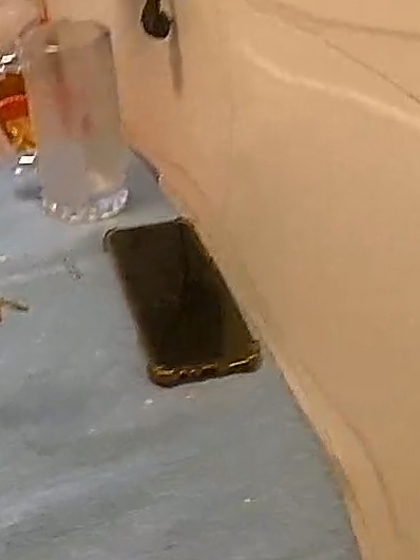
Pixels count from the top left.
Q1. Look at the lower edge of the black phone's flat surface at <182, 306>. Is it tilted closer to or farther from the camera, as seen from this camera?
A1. Closer

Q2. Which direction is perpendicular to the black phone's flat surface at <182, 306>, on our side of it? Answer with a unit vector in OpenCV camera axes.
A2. [0.08, -0.80, -0.60]

